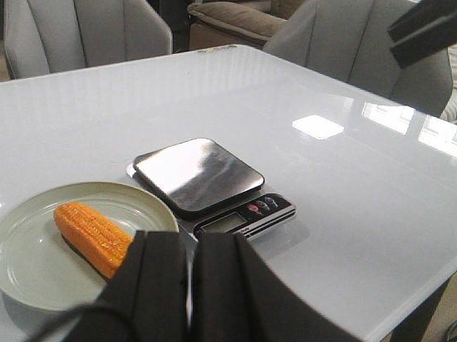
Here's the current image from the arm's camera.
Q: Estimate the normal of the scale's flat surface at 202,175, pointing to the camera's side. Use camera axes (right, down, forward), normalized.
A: [0.12, -0.83, -0.55]
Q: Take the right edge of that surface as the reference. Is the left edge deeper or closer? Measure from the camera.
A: Closer
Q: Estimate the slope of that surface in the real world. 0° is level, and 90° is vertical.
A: 1 deg
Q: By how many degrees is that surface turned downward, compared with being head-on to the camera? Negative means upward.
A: -56
